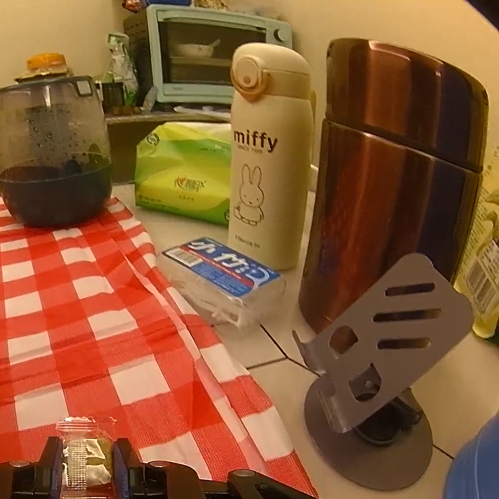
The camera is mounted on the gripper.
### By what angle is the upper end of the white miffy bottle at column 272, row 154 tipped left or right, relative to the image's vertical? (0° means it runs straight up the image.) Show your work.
Ends: upper column 273, row 44; lower column 260, row 266
Result: right by 3 deg

